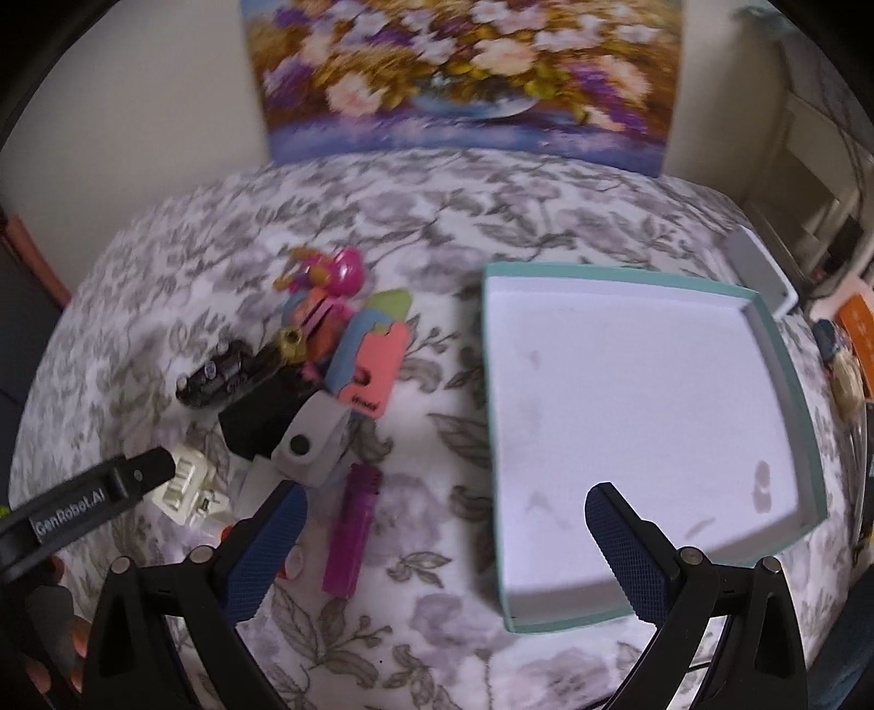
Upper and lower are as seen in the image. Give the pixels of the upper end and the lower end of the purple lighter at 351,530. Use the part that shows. 367,464 and 336,596
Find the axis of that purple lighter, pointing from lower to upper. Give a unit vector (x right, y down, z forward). (0.19, -0.83, 0.52)
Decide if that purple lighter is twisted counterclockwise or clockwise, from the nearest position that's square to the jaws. clockwise
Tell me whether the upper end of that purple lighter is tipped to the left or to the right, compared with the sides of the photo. to the right
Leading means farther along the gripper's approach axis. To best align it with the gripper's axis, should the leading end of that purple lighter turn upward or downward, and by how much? turn it downward by 48°
